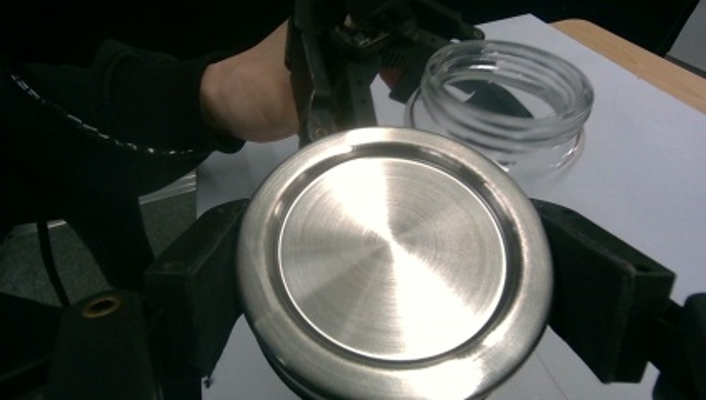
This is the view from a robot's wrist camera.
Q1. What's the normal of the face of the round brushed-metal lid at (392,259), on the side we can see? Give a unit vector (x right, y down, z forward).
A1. [0.00, -0.48, -0.88]

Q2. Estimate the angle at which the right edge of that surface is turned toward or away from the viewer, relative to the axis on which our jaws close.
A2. toward by 1°

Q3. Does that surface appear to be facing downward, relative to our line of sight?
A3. no

